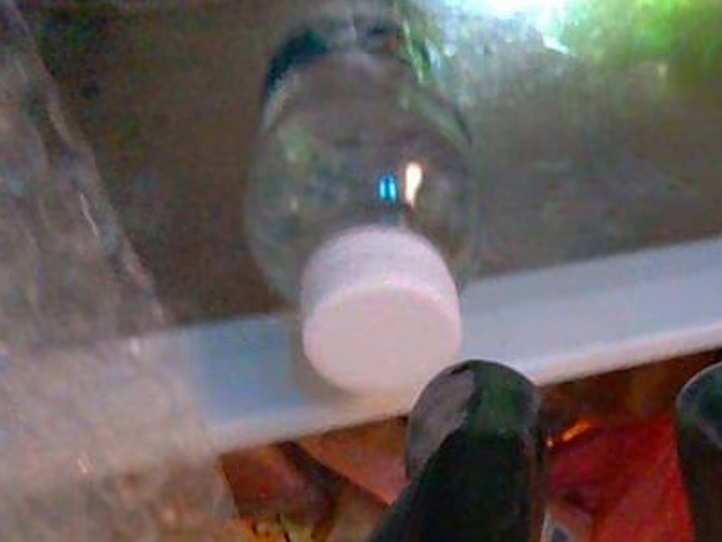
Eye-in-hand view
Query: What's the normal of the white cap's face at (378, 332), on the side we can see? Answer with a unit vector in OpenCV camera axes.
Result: [0.04, 0.41, -0.91]
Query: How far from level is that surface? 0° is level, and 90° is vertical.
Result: 71°
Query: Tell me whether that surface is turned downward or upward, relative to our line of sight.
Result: Downward
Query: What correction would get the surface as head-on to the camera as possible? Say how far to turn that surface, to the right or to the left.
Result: Turn it to the left by 4°
